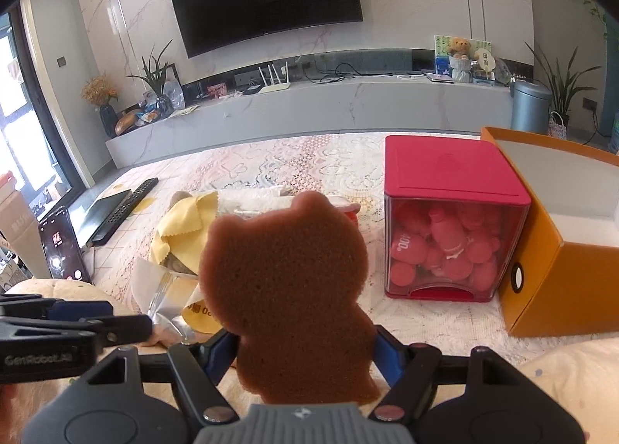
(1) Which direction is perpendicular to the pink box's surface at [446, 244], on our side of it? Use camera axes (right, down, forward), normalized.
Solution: [-0.22, 0.53, -0.82]
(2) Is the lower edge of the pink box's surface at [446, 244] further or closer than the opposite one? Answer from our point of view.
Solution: further
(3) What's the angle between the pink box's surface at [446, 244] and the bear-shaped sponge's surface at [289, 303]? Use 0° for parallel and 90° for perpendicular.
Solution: 34°
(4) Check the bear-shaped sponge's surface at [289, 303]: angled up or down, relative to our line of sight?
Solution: down
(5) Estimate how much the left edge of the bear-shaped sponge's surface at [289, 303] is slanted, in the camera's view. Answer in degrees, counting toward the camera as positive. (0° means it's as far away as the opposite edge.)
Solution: 3
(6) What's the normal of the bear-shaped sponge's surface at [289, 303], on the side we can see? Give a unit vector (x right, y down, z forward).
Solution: [0.12, 0.09, -0.99]
